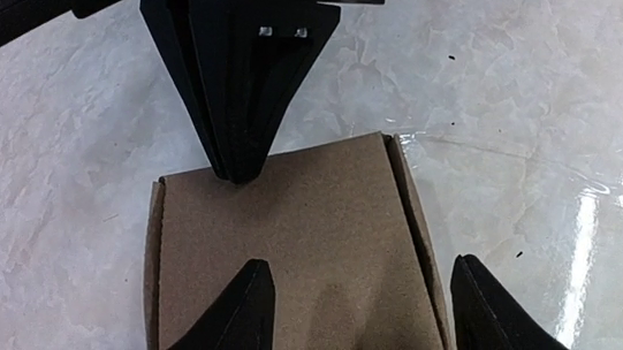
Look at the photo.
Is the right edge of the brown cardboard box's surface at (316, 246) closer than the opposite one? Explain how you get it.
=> Normal (right, down, forward): (-0.28, -0.46, -0.84)
Result: Yes
